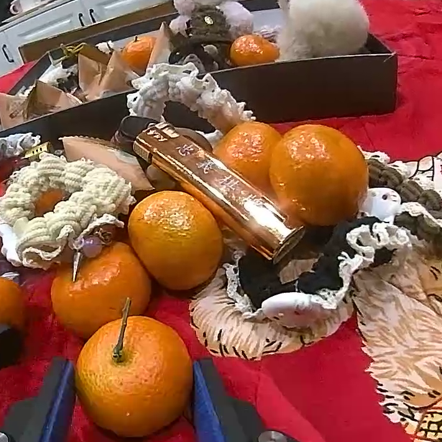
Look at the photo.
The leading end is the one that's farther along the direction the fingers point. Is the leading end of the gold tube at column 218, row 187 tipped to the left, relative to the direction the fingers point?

Yes.

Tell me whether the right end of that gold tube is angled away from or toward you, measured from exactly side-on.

Toward me.

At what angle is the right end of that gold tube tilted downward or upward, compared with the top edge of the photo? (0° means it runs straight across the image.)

40 degrees downward.

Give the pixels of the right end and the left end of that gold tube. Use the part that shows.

column 290, row 251 and column 143, row 128

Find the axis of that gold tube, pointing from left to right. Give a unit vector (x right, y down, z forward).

(0.69, 0.62, -0.38)

